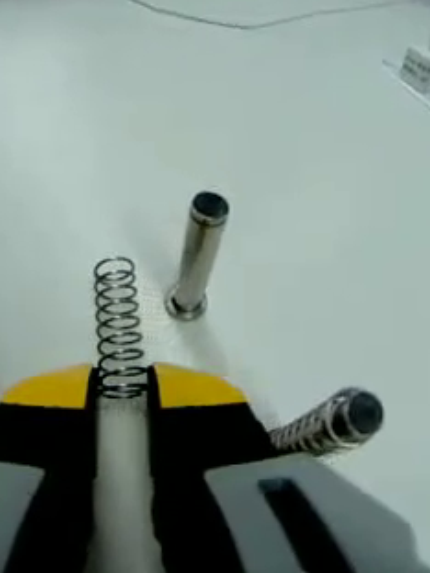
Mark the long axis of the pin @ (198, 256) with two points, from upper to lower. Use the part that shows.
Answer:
(214, 192) and (180, 319)
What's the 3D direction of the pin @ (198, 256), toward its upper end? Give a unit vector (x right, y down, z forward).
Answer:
x=0.19, y=-0.51, z=-0.84
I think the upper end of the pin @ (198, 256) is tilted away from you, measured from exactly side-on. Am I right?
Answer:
nope
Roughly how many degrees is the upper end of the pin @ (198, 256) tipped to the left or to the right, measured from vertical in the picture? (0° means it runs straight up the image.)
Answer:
15° right
